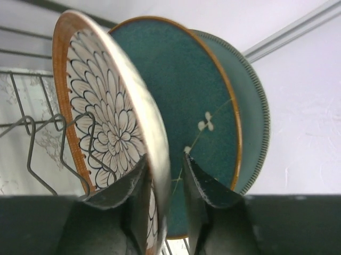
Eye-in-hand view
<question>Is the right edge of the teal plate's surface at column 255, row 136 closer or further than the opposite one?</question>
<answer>closer</answer>
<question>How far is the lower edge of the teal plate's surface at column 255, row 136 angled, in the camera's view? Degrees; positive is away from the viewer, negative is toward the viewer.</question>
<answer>5</answer>
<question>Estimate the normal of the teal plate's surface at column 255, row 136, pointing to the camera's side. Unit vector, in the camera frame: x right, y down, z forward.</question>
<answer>x=-0.56, y=0.04, z=-0.83</answer>
